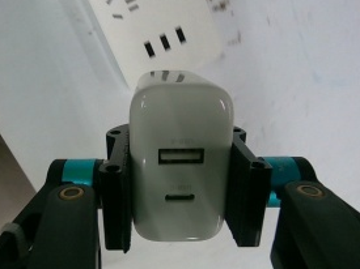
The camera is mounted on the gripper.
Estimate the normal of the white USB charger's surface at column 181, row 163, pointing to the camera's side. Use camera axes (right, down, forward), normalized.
[0.12, 0.26, -0.96]
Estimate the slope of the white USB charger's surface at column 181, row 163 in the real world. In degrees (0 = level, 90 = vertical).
4°
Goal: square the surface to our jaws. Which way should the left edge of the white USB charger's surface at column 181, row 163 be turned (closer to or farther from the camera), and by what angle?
0°
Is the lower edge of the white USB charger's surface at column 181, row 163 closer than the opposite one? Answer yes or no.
No
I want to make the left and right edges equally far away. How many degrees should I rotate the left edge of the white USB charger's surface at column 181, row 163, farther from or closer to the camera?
Turn it 8° farther from the camera
